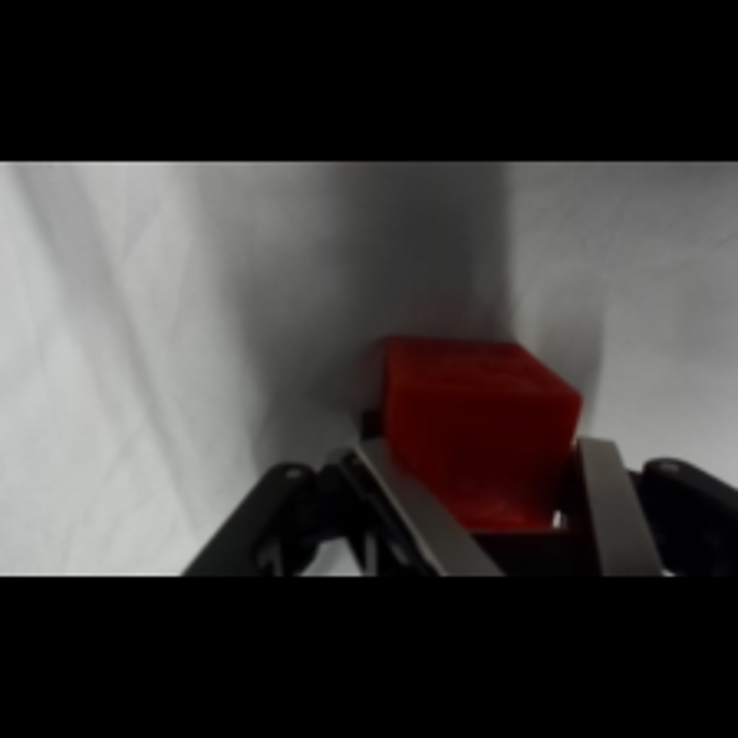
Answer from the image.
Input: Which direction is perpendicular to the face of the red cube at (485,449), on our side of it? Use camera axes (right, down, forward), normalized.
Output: (-0.03, 0.21, -0.98)
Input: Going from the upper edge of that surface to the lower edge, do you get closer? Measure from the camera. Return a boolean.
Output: False
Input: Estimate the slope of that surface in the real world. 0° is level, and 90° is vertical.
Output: 6°.
